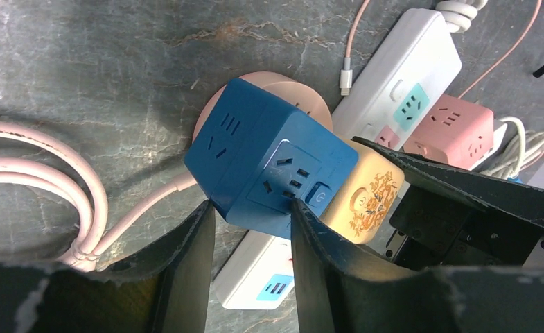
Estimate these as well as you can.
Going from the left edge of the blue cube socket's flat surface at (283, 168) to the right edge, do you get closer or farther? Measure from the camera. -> Farther.
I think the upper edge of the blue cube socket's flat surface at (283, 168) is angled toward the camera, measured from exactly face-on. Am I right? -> Yep.
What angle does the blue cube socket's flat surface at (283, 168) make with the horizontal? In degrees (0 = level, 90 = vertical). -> 5°.
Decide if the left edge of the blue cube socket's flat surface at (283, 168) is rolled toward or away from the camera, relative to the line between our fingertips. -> Toward.
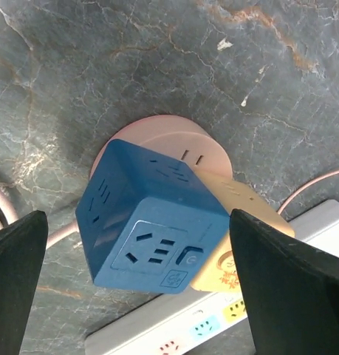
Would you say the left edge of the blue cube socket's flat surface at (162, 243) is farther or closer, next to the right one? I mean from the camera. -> Closer.
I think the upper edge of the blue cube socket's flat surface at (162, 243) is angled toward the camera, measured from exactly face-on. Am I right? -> Yep.
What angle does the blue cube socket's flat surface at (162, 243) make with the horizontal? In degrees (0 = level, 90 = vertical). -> 0°.
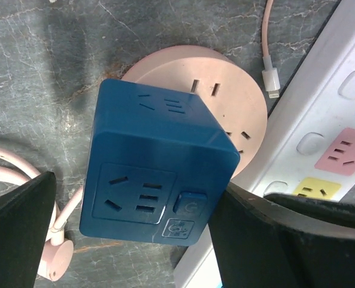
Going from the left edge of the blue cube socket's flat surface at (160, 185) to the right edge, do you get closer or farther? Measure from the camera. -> Farther.
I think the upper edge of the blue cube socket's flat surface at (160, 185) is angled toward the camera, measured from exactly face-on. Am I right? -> Yep.
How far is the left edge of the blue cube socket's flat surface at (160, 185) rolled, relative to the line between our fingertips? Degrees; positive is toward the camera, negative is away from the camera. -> 2
